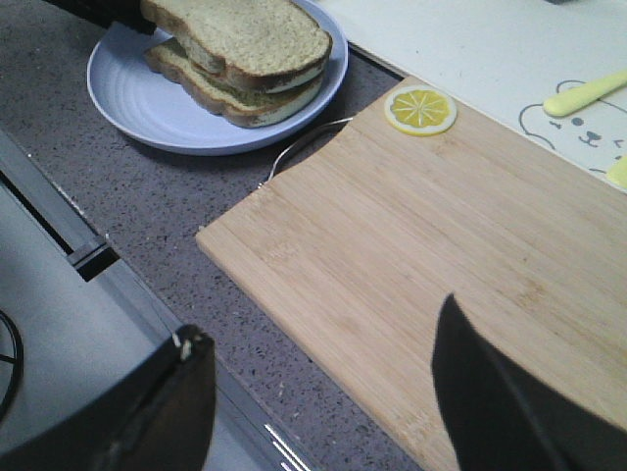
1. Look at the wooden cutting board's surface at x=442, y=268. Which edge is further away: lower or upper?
the upper edge
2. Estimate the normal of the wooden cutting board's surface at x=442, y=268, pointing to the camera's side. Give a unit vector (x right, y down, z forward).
x=-0.01, y=-0.56, z=-0.83
